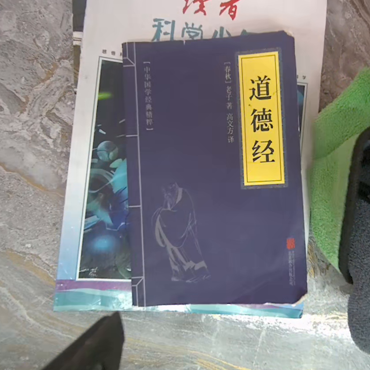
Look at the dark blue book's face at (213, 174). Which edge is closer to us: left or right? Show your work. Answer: Normal (right, down, forward): x=-0.33, y=0.02, z=-0.94
Result: Right.
